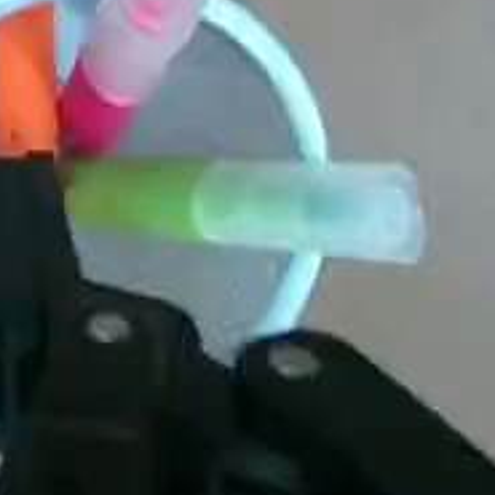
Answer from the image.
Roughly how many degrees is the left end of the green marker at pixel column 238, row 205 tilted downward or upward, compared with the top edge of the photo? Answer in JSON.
{"direction": "up", "degrees": 4}
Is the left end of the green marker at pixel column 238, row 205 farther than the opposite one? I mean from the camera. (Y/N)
Y
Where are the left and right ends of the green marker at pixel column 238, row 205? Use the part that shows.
column 67, row 192 and column 423, row 218
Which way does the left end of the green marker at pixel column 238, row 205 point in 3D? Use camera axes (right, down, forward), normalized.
(-0.91, -0.05, 0.42)
